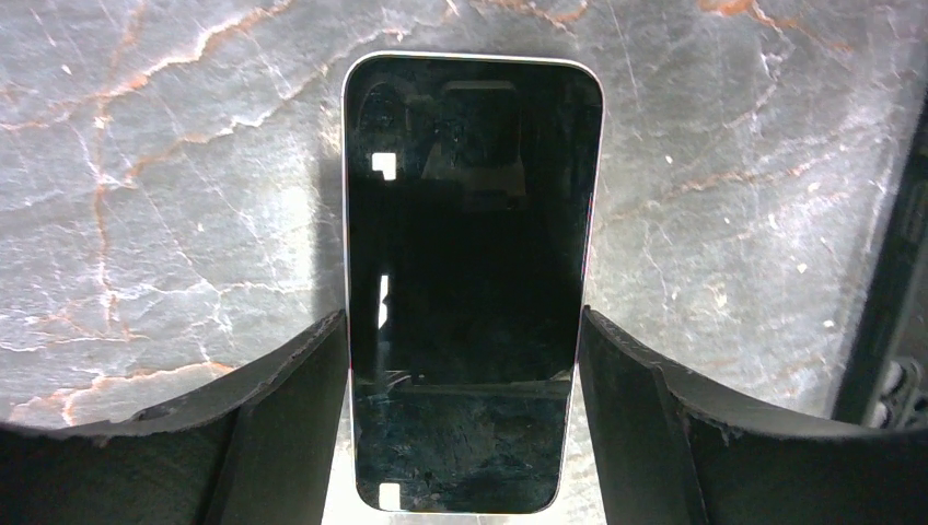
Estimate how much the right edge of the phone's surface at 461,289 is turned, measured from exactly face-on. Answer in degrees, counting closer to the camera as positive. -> -1
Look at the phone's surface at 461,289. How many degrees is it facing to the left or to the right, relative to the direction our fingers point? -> 2° right
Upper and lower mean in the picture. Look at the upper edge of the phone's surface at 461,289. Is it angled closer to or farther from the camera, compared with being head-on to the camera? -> closer
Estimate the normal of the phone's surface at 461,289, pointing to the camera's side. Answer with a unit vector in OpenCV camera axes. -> [0.02, 0.27, -0.96]
